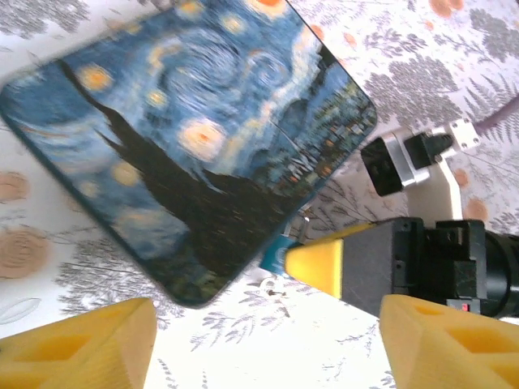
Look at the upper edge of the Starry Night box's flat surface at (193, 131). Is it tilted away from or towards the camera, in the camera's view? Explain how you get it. Normal (right, down, forward): x=0.36, y=-0.29, z=-0.89
Result: Away.
